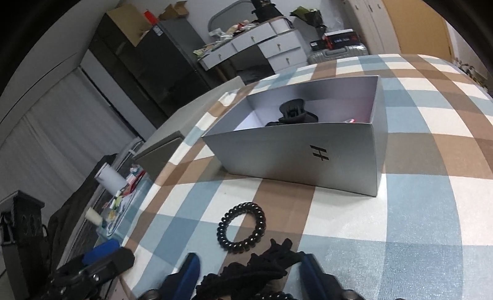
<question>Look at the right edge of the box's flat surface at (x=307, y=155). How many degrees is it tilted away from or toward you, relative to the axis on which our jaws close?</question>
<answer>32° toward.</answer>
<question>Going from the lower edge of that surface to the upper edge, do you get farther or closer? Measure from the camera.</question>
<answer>Closer.</answer>
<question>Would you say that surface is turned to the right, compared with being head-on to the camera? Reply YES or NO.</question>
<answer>NO</answer>
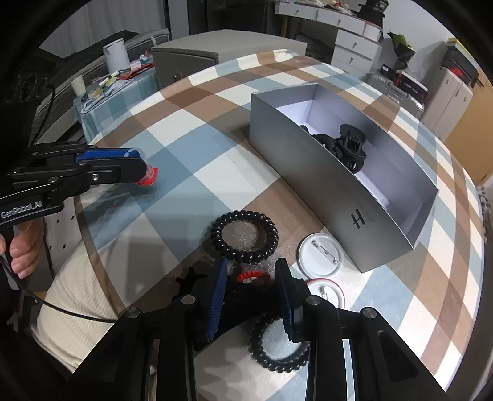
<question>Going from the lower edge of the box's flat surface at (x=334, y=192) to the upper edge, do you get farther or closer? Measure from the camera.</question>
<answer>Closer.</answer>
